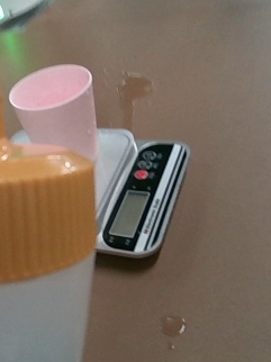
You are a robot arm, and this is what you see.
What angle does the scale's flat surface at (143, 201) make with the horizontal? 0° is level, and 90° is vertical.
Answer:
2°
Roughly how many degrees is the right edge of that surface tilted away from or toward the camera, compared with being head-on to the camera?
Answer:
9° toward
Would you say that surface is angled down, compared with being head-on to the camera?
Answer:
No
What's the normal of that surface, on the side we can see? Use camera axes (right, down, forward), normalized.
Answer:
[-0.13, -0.73, -0.67]
